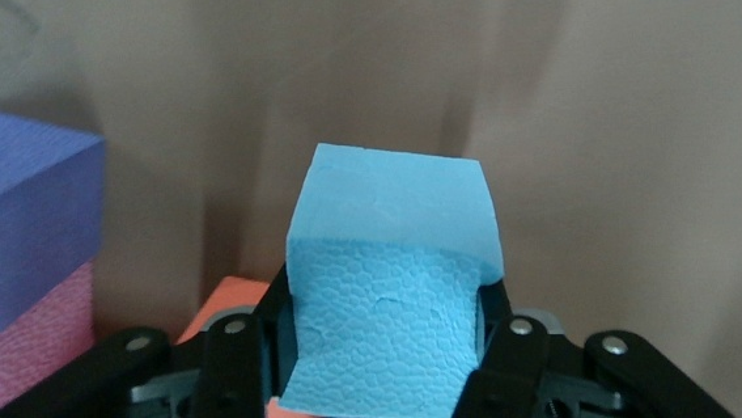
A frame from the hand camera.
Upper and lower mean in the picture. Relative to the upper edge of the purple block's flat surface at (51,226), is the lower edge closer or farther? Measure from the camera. farther
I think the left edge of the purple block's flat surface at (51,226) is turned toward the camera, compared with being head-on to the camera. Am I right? yep
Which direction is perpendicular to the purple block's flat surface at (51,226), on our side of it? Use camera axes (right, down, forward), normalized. (0.97, 0.22, -0.05)
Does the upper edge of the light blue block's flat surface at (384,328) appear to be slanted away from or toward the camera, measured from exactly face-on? toward
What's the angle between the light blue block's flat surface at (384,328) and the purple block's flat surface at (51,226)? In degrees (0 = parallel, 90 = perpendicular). 86°
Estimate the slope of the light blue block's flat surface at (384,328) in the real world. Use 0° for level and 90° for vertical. 9°
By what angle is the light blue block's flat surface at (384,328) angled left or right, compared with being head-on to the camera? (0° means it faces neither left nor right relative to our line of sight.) 2° left
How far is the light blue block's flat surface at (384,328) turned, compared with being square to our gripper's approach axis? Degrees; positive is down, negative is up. 4
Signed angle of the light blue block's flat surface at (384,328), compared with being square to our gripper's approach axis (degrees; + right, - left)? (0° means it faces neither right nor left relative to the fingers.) 2
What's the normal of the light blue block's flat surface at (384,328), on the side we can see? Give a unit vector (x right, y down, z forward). (-0.06, 0.33, -0.94)
